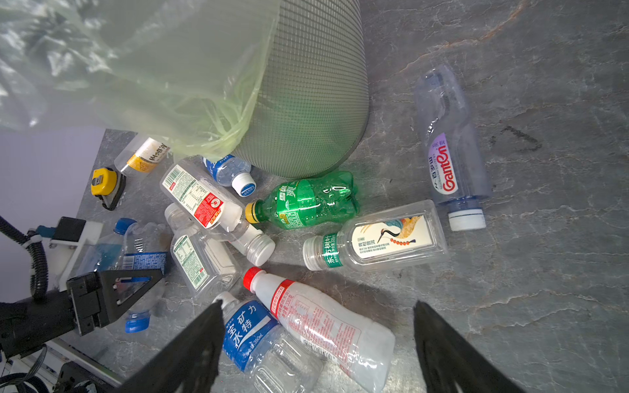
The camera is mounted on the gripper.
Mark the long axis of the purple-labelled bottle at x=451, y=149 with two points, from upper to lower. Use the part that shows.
x=432, y=69 and x=471, y=229
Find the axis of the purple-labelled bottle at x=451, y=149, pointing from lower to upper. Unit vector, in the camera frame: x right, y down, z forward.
[-0.07, -0.97, 0.25]
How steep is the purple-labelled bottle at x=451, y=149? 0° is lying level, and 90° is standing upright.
0 degrees
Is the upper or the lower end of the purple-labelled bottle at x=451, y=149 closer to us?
Lower
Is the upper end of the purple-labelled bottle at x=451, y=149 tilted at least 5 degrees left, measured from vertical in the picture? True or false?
True
